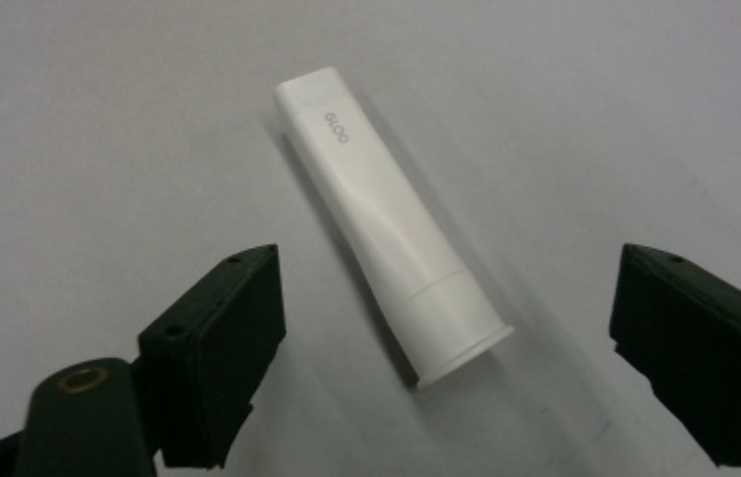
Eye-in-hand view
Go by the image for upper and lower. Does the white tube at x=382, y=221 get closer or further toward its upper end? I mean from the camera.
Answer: further
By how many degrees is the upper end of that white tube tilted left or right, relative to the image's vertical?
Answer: left by 30 degrees
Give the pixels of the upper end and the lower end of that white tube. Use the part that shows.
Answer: x=297, y=74 and x=464, y=362
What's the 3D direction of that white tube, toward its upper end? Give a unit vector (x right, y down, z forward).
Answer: (-0.46, -0.83, 0.33)
